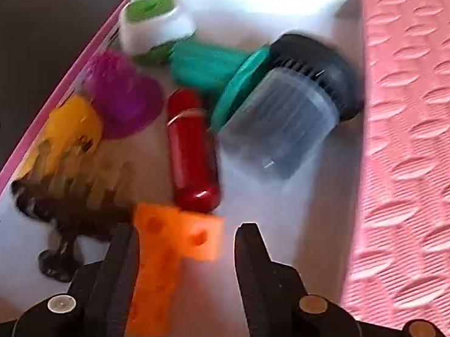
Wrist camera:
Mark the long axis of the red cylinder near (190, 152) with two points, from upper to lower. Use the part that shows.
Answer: (180, 89) and (201, 215)
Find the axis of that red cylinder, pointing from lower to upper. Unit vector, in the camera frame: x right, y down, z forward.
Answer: [-0.19, -0.86, 0.48]
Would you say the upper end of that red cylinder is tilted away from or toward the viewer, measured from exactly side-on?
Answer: Away.
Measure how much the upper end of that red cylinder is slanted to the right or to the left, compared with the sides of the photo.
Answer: Left by 10 degrees.
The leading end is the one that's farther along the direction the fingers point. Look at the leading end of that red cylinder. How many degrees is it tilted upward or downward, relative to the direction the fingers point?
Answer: Up by 40 degrees.
